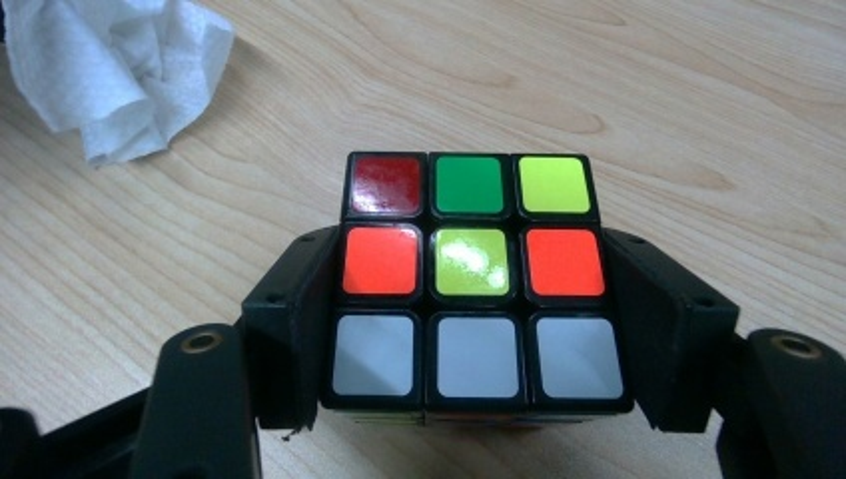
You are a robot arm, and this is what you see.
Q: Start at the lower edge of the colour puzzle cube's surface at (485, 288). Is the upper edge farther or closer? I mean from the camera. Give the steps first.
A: Normal (right, down, forward): x=0.02, y=-0.46, z=-0.89
Result: farther
